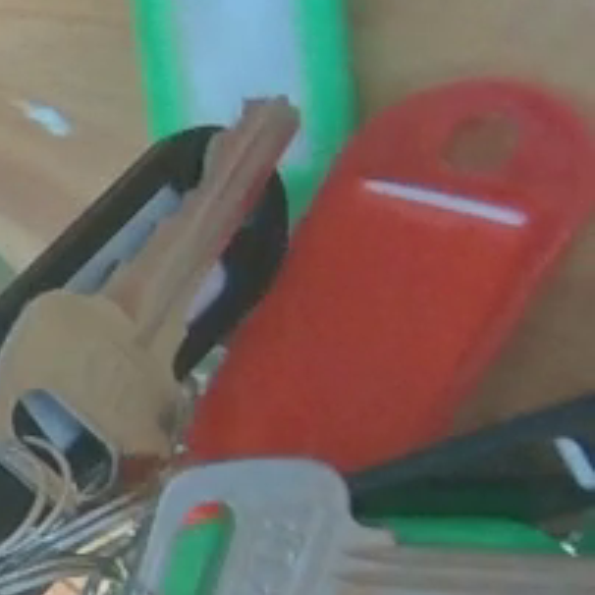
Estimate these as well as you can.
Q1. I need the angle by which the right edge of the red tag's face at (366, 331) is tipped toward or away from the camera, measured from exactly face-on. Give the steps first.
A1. Normal (right, down, forward): x=0.08, y=-0.18, z=-0.98
Result: 7 degrees away from the camera

